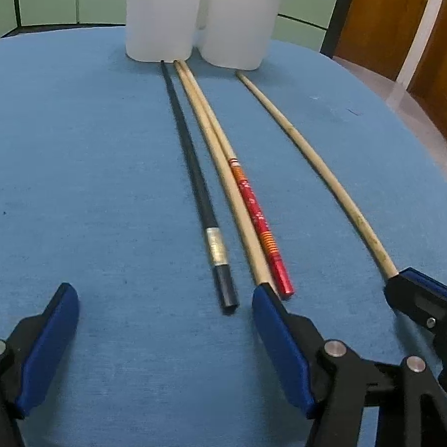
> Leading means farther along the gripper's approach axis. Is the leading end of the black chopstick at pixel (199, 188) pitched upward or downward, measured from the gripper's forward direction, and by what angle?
Up by 36°.
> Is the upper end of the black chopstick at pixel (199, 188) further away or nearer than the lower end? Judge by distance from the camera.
Further away.
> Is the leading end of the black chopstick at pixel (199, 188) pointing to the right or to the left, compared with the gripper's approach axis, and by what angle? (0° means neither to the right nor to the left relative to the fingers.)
Left by 9°.
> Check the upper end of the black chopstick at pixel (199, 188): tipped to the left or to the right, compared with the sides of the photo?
Left.
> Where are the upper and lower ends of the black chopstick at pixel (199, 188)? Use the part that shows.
(162, 63) and (232, 314)
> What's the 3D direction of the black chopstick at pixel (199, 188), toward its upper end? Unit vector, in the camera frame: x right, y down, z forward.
(-0.24, -0.80, 0.55)
